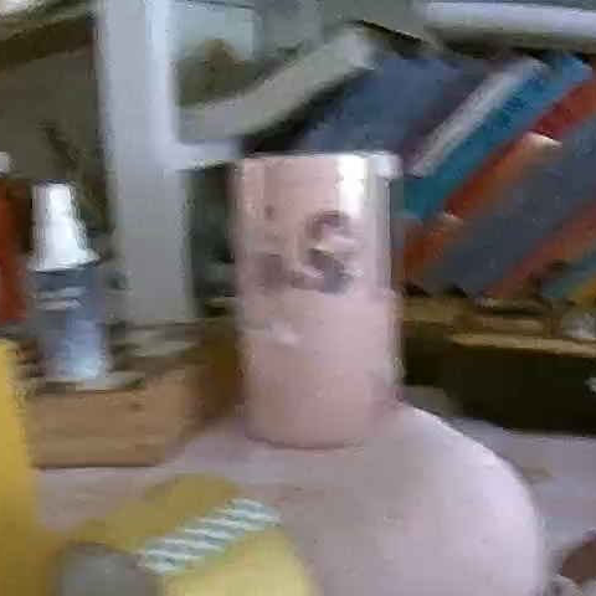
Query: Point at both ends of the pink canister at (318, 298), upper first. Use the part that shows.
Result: (316, 151) and (324, 447)
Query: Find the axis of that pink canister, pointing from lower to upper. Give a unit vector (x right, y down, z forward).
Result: x=-0.06, y=-0.98, z=-0.17
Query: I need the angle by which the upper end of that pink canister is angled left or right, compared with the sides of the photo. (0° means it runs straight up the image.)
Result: 2° left
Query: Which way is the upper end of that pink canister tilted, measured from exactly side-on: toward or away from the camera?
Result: toward the camera
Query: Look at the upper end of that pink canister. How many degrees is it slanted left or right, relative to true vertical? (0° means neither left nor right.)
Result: 1° right
